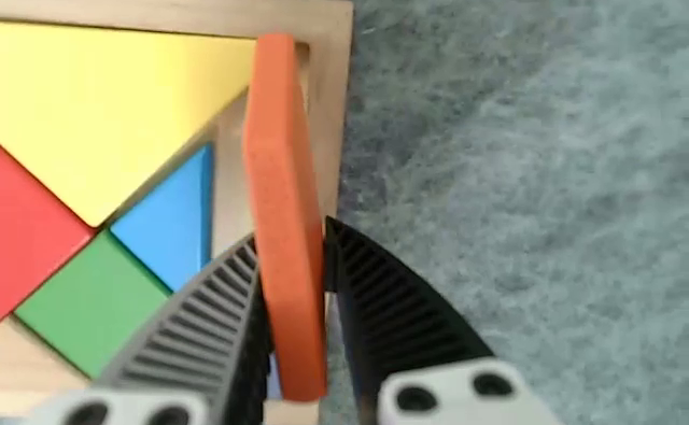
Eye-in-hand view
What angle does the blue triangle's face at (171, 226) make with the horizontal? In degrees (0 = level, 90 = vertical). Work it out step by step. Normal (right, down, forward): (0.08, 0.34, -0.94)
Up: (0.03, 0.34, -0.94)
Result: 2 deg
